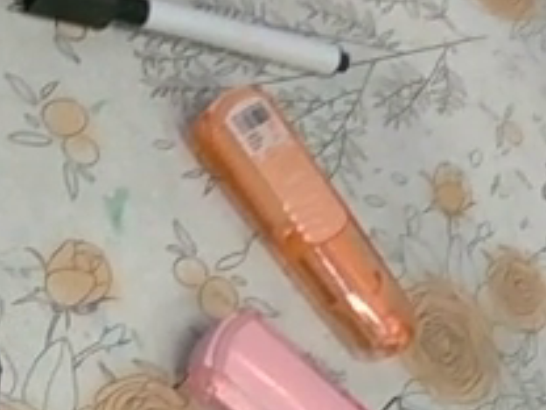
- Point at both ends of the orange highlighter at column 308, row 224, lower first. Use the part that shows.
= column 397, row 352 and column 220, row 97
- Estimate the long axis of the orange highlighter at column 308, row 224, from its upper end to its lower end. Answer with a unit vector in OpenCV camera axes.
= [0.57, 0.82, 0.00]
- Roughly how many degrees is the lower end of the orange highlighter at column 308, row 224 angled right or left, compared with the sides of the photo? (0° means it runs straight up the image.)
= Right by 35 degrees
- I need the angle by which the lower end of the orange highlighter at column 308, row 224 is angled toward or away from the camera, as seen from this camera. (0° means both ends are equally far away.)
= Away from the camera by 2 degrees
